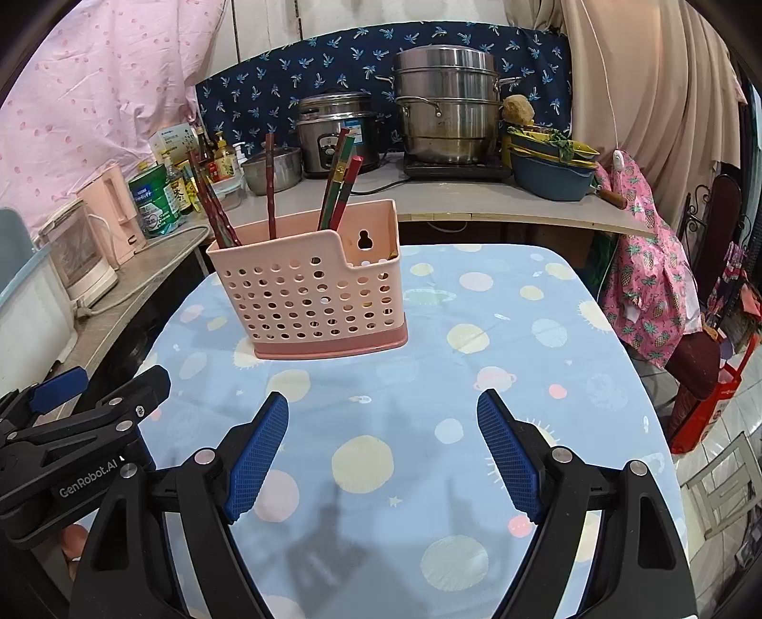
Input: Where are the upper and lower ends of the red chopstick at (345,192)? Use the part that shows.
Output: (358,155) and (332,230)
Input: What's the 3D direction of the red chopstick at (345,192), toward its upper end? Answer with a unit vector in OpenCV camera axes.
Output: x=0.34, y=-0.51, z=-0.79
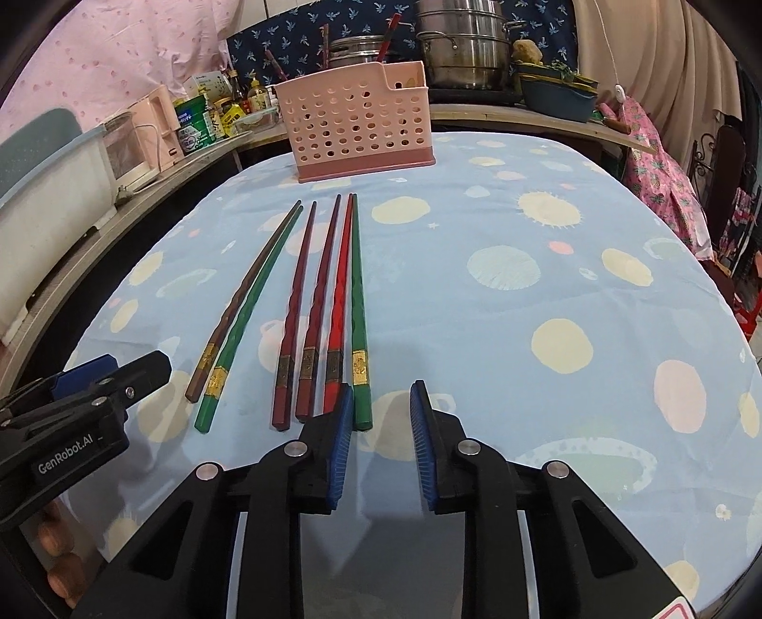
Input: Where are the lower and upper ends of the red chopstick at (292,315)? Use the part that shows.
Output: (280,430) and (314,201)
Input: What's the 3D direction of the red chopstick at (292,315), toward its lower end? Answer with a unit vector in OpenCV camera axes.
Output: x=0.10, y=0.69, z=-0.72
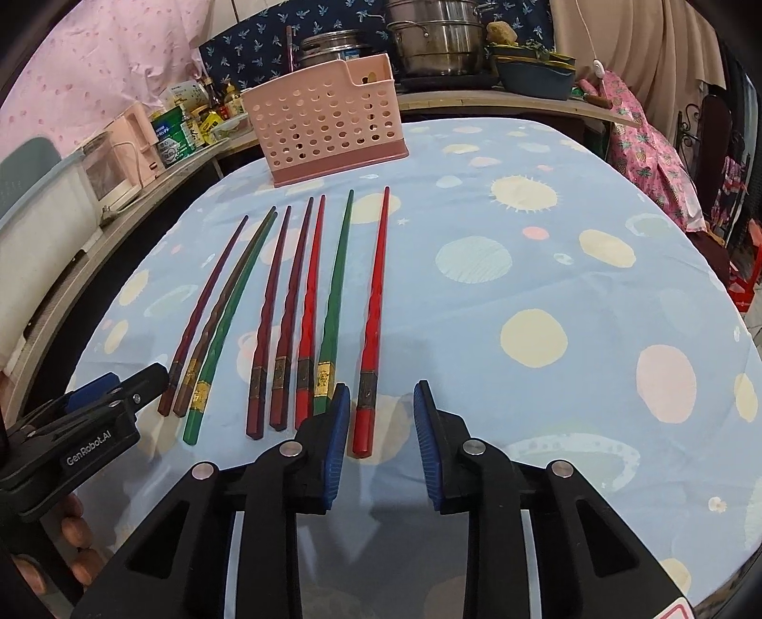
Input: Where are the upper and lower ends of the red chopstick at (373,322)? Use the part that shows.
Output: (387,186) and (361,458)
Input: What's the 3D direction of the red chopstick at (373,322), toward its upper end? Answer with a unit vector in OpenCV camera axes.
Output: x=0.06, y=-0.74, z=0.67
